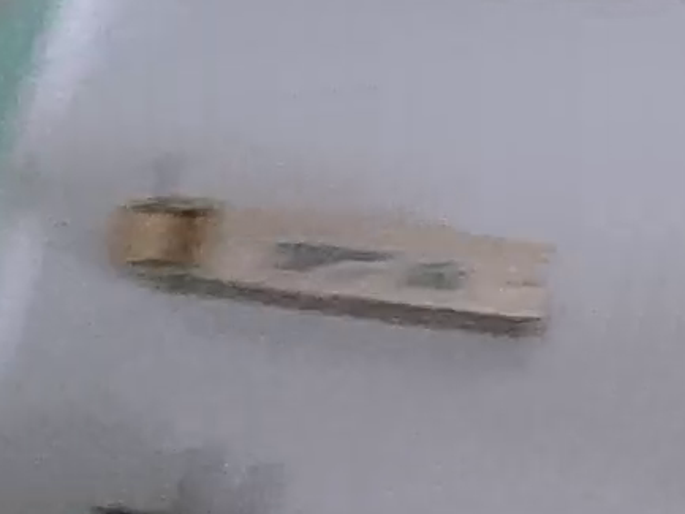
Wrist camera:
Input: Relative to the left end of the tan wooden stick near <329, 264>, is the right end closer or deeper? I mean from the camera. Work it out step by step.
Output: Ends: right <551, 288>; left <108, 233>
Axis, left to right (right, down, forward): [0.98, 0.12, -0.14]
Result: closer
